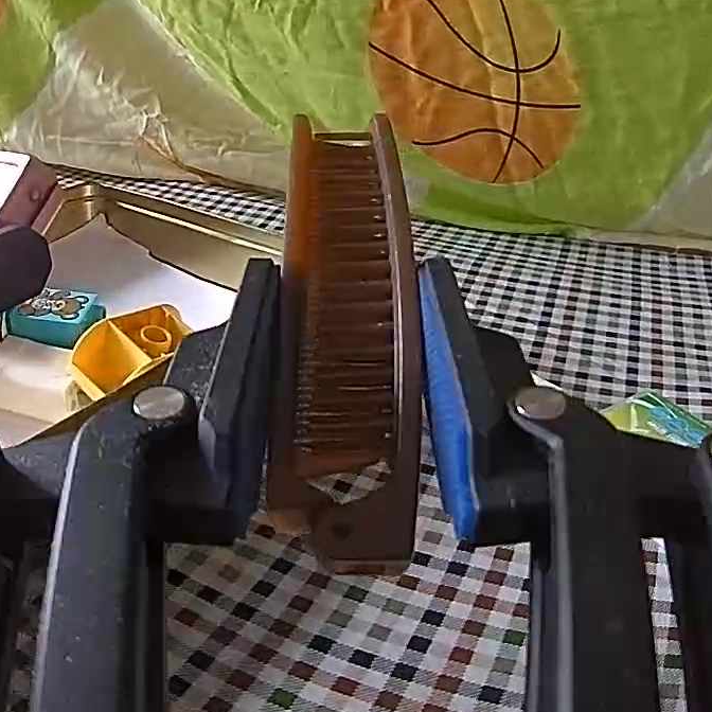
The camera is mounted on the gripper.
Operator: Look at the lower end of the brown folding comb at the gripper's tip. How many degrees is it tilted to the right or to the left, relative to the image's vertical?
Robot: 1 deg to the right
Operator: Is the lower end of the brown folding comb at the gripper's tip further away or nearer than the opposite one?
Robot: nearer
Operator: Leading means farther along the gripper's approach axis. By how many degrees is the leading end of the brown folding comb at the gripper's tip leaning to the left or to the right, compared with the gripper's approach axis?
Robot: 0 deg
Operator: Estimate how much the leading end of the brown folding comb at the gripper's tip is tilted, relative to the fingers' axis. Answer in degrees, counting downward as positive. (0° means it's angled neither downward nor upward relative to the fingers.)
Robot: -29
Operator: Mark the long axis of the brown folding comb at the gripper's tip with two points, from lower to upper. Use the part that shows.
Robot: <351, 574> and <347, 116>
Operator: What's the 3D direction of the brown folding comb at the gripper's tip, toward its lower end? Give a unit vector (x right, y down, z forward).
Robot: (0.02, 0.91, -0.42)
